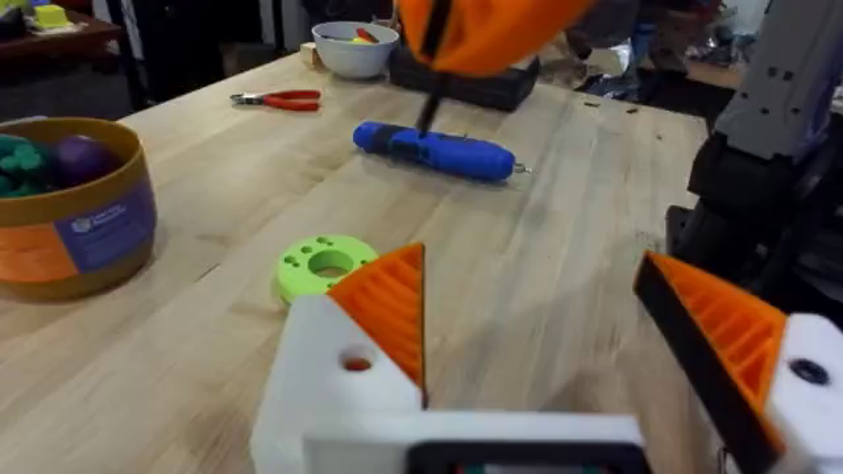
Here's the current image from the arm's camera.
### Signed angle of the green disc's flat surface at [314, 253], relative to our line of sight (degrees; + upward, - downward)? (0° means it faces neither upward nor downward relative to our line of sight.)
52

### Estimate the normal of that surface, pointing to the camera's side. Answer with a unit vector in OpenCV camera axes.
x=0.08, y=-0.81, z=-0.58

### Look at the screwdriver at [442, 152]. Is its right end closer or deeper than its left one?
Closer.

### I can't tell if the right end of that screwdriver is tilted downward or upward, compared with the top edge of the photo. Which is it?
Downward.

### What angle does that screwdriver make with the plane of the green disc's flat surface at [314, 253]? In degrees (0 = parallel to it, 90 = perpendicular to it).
1°.

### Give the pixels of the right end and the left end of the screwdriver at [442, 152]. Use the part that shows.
[531, 173] and [353, 132]

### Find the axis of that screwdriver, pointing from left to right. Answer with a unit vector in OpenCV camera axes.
x=0.93, y=0.26, z=-0.25

